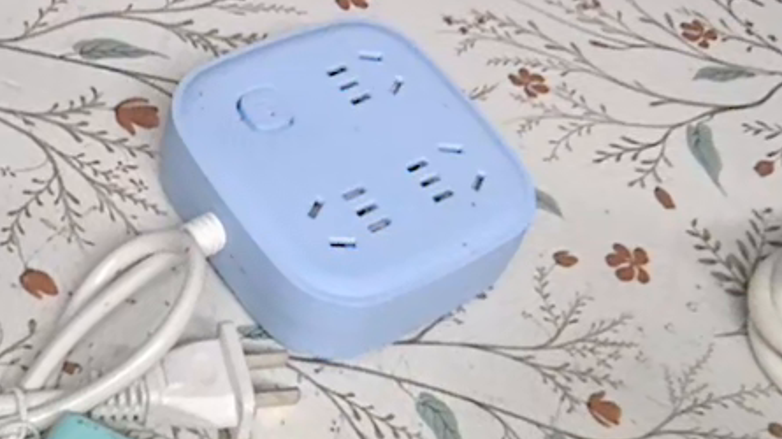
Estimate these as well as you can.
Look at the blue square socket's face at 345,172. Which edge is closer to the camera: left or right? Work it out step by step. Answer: Normal (right, down, forward): x=0.27, y=-0.64, z=-0.72
Result: Left.
